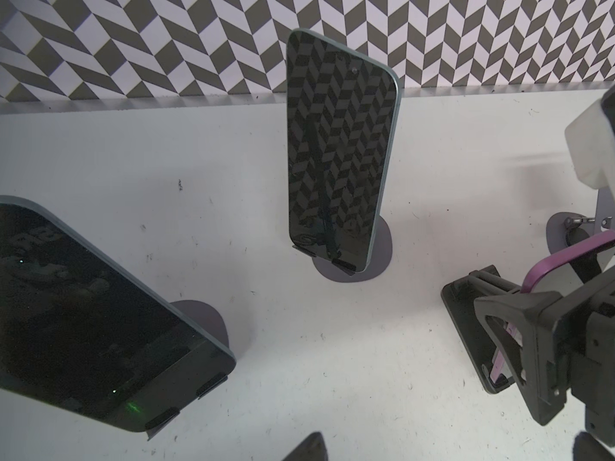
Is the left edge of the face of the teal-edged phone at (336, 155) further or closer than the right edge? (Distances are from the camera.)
further

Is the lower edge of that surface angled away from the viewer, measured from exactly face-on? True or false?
true

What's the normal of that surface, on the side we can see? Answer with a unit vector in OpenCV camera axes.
[-0.53, 0.47, -0.71]

